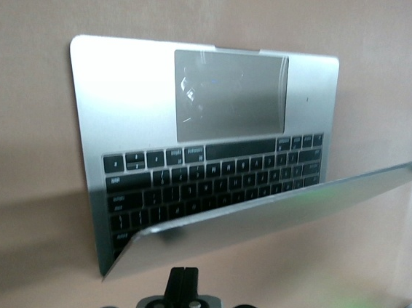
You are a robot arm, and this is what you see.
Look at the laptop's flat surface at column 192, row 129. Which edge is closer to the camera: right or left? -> The left edge.
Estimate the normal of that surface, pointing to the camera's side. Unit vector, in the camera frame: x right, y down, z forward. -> x=0.48, y=0.17, z=-0.86
